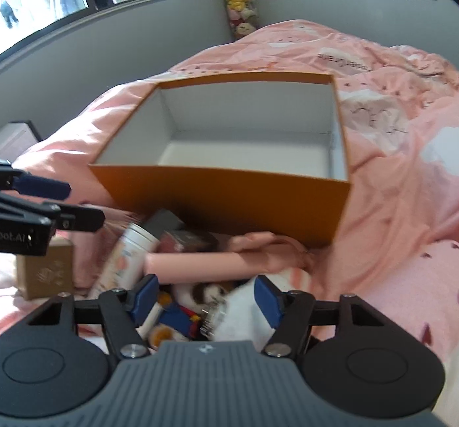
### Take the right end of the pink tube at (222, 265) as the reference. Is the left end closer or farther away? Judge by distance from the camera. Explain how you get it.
Ends: left (144, 271); right (300, 257)
Axis, right to left (right, down, forward): (-0.93, 0.02, -0.37)
Result: closer

